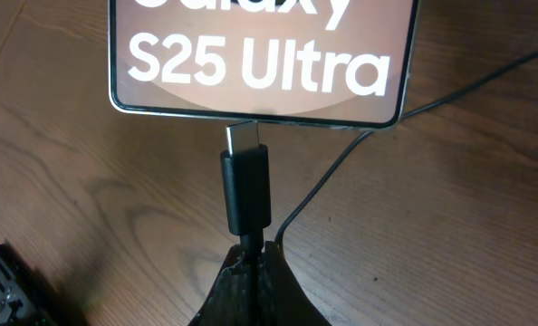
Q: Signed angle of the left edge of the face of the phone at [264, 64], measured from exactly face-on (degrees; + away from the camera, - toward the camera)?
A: 1
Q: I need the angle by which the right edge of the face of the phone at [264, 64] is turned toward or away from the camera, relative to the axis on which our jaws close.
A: toward by 4°
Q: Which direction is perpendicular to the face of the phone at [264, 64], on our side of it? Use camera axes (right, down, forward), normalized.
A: x=0.00, y=0.19, z=-0.98
